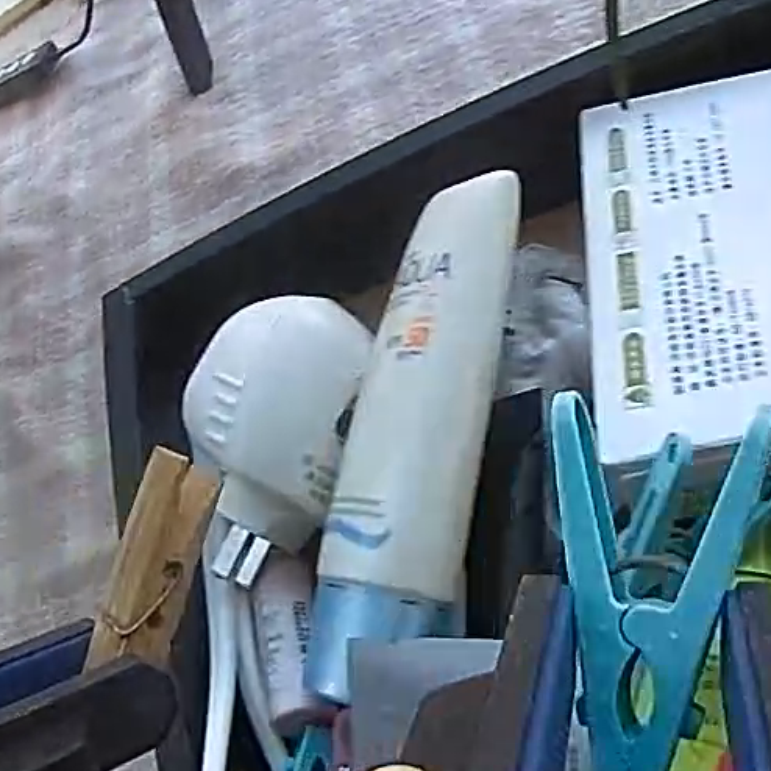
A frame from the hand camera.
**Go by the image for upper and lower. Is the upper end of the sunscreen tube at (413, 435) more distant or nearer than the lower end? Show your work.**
Ends: upper (483, 164); lower (354, 708)
Axis, lower to upper (right, down, forward): x=0.25, y=-0.94, z=0.25
Result: more distant

